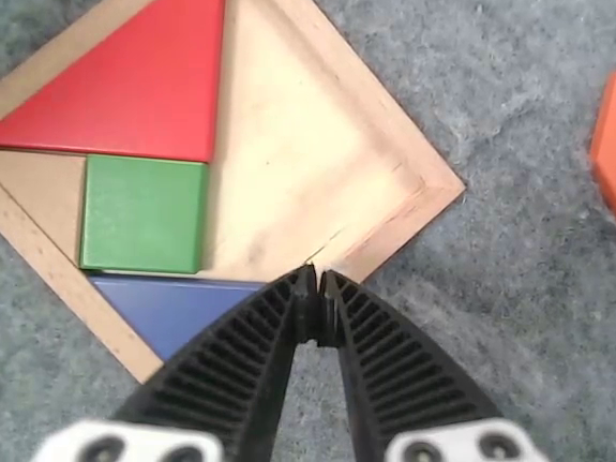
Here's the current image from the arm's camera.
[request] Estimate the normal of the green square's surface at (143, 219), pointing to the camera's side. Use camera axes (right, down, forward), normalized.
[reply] x=0.04, y=0.04, z=-1.00
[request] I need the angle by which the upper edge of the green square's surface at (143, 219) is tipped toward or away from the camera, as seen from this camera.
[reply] 1° toward
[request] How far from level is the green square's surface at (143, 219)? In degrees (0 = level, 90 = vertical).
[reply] 1°
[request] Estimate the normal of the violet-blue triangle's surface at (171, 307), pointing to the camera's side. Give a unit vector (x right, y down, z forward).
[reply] x=0.04, y=0.04, z=-1.00
